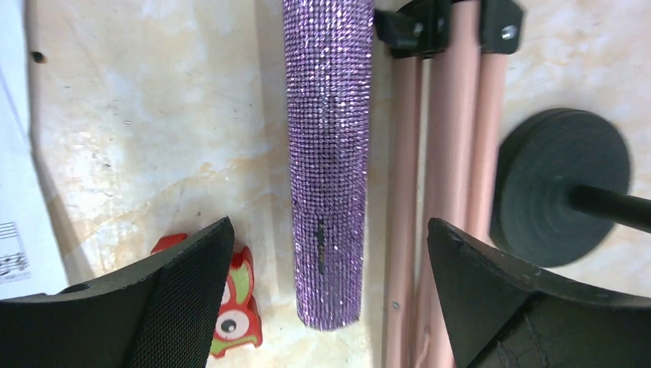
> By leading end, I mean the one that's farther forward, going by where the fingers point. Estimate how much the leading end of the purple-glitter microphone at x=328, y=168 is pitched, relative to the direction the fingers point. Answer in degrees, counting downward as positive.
-54
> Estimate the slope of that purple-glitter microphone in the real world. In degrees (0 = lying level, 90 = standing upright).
0°
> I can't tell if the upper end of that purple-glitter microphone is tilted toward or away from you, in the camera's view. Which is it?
toward me
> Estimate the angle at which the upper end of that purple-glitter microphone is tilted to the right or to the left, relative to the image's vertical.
0°
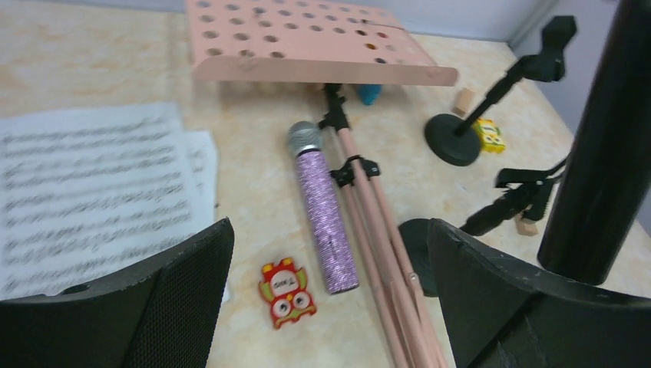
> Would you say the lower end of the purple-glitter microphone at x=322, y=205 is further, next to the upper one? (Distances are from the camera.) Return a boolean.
false
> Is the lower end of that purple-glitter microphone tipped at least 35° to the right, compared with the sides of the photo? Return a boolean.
false
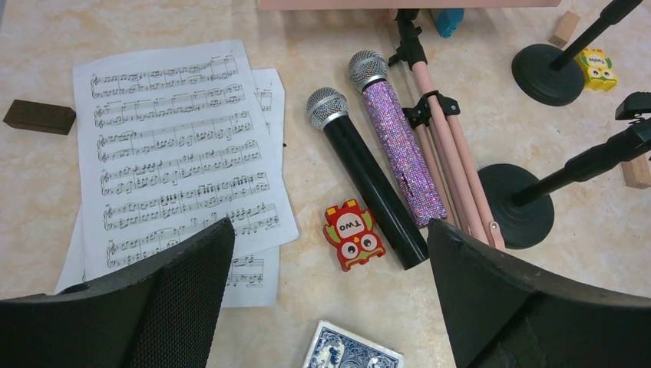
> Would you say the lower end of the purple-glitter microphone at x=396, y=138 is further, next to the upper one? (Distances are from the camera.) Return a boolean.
false
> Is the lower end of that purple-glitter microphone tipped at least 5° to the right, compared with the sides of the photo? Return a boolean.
true
